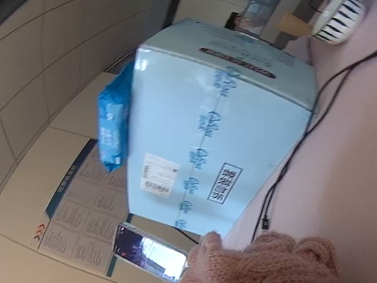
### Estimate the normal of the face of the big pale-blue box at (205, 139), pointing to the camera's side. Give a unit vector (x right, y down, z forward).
(-0.29, 0.65, -0.71)

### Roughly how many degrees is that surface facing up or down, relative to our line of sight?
41° down

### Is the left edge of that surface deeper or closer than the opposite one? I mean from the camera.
Deeper

